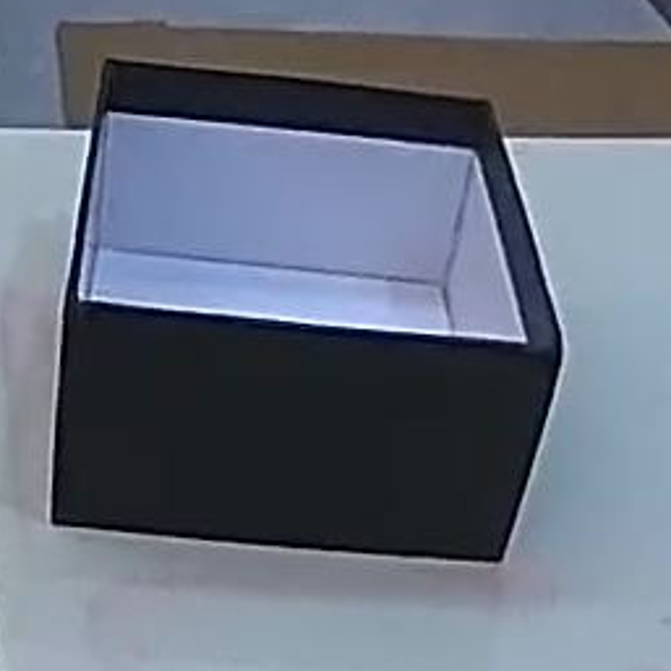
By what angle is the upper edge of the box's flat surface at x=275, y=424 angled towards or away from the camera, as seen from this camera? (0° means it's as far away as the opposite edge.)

towards the camera by 37 deg

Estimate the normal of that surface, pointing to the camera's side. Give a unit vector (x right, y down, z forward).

[0.05, 0.56, -0.83]

